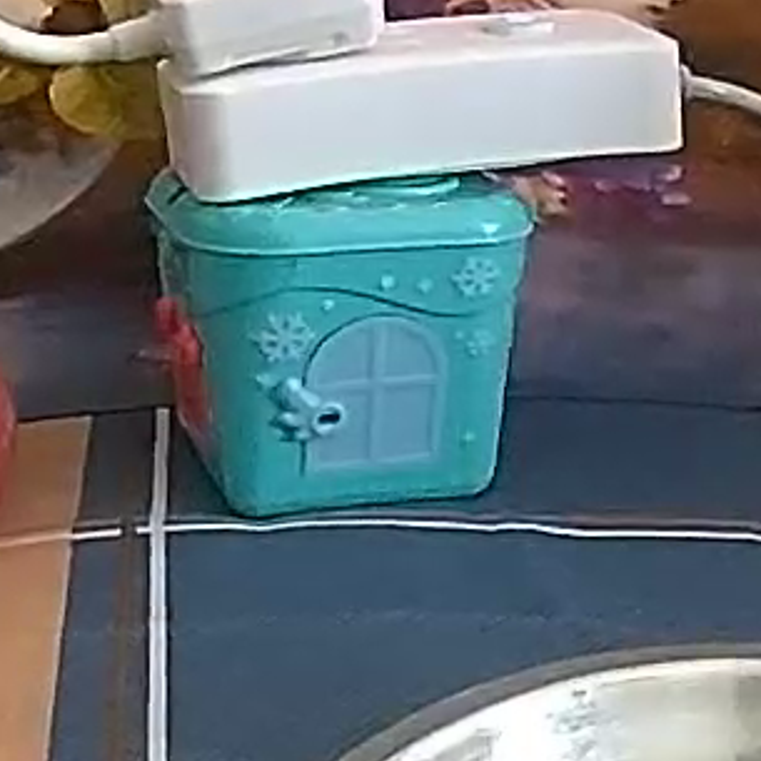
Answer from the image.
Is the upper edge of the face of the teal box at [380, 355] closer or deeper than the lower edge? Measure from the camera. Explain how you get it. Normal (right, down, forward): [0.30, 0.41, -0.86]
Result: closer
